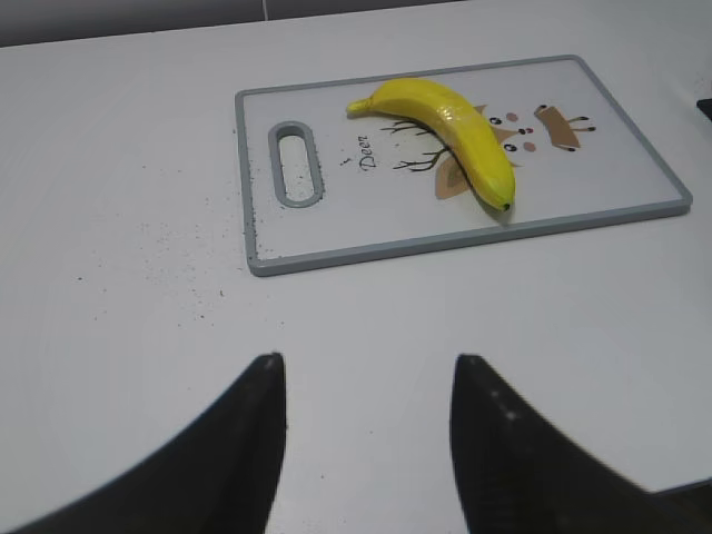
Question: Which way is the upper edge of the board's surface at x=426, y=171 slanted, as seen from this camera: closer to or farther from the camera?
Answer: farther from the camera

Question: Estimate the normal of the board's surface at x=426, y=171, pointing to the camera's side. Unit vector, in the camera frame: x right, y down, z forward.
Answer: [-0.03, -0.60, -0.80]

